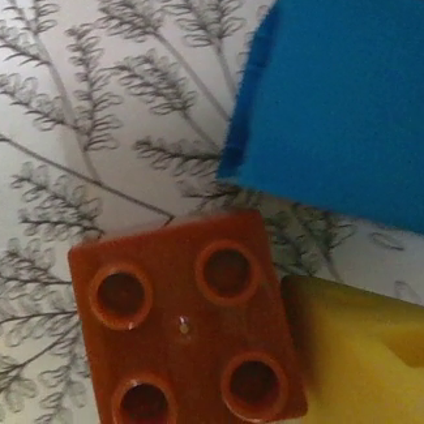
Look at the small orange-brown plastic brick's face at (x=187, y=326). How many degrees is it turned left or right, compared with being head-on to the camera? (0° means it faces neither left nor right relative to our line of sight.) 2 deg right.
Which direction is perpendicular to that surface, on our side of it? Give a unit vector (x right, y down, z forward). (0.09, 0.05, -0.99)
